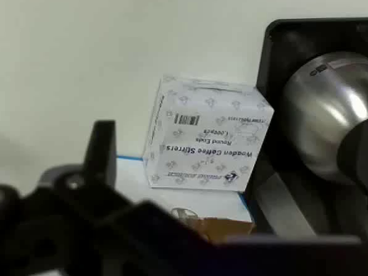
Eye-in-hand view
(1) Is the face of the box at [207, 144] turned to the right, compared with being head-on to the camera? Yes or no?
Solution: Yes
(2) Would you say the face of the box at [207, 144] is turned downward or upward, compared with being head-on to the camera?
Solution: Down
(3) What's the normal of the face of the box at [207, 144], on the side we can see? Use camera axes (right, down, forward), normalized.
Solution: [0.18, 0.58, -0.80]
